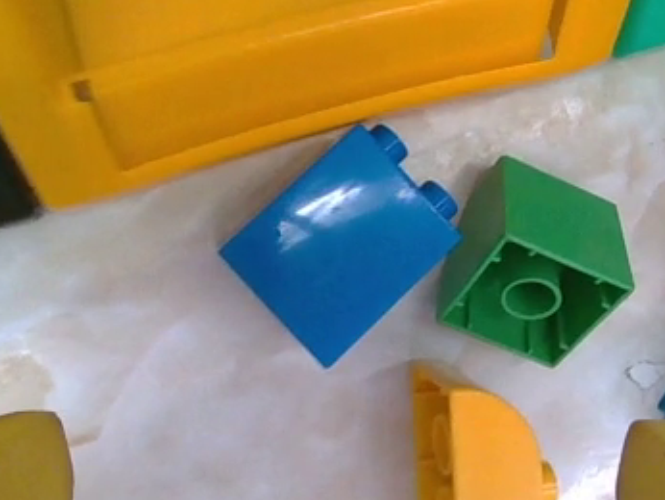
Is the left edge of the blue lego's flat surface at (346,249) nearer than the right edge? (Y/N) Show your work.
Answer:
Normal (right, down, forward): (0.15, 0.05, -0.99)
Result: Y
